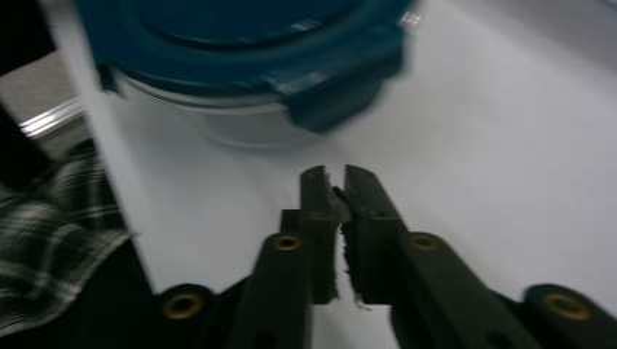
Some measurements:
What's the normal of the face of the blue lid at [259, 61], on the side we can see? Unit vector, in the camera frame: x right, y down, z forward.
[-0.09, -0.43, -0.90]

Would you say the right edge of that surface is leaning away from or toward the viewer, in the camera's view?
Toward the viewer.

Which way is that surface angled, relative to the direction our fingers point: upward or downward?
Upward.

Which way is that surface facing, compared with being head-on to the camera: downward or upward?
Upward.

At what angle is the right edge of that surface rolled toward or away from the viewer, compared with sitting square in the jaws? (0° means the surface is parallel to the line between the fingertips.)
6° toward the viewer.

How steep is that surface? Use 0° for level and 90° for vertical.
1°.

